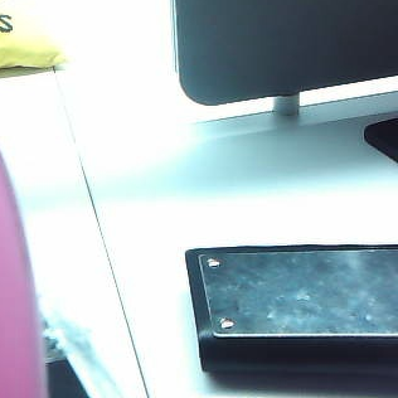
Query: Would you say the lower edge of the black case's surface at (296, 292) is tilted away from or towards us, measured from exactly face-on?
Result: Towards
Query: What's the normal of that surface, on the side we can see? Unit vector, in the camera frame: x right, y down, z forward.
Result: [-0.03, -0.80, -0.60]
